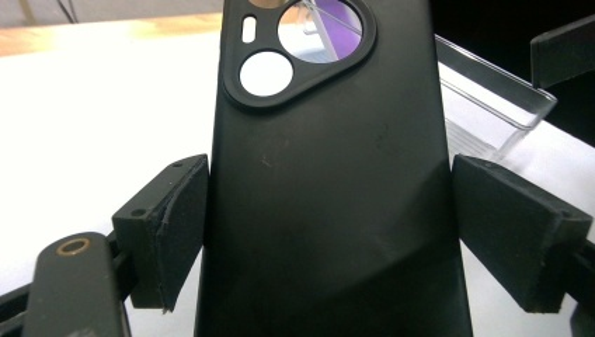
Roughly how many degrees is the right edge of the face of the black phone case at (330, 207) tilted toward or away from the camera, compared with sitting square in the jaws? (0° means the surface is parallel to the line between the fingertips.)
3 degrees toward the camera
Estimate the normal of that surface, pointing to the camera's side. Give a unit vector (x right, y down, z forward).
[-0.05, -0.22, -0.98]
